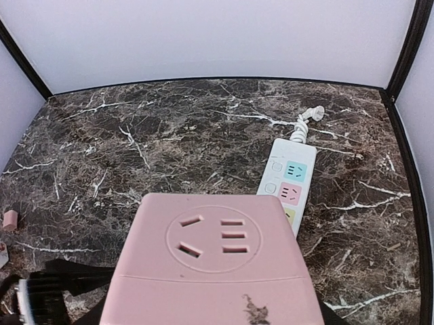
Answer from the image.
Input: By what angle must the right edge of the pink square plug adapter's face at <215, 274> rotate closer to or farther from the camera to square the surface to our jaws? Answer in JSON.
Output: {"turn": "closer", "degrees": 2}
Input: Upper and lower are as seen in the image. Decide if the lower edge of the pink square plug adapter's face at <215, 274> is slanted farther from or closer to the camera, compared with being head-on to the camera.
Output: closer
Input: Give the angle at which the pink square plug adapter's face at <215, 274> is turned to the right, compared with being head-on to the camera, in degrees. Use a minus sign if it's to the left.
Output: 3
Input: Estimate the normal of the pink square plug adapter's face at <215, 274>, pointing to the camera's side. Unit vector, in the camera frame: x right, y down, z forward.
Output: x=0.04, y=-0.89, z=-0.46
